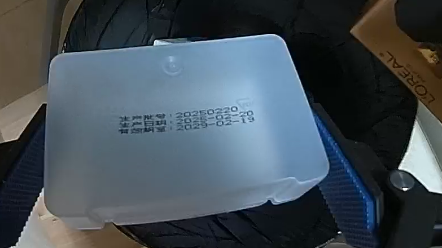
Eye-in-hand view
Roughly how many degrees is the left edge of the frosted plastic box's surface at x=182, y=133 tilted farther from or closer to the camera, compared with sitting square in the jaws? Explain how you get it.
Normal (right, down, forward): [0.14, -0.38, -0.92]
Line between the fingertips: [0.99, -0.02, 0.13]
Result: closer to the camera by 1°
